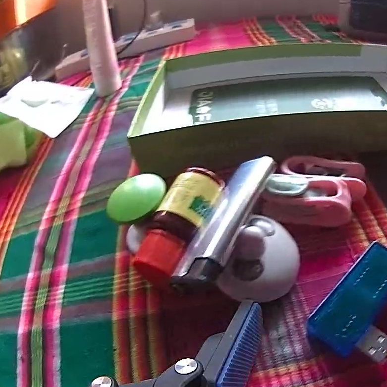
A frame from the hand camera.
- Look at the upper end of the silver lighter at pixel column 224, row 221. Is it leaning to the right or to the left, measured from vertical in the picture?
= To the right.
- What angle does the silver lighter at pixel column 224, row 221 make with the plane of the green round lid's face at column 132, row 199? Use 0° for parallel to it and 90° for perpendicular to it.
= 1°.
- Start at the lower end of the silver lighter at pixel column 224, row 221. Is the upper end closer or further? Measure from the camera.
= Further.
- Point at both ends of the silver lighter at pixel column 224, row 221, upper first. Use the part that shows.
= column 264, row 152 and column 188, row 292
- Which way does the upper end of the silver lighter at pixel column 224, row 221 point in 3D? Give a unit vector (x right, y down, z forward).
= (0.48, -0.69, 0.54)
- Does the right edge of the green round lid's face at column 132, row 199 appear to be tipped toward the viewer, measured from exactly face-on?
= Yes.
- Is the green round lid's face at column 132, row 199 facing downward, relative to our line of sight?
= No.
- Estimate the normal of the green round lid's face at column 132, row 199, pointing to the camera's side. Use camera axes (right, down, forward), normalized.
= (-0.24, -0.69, -0.69)
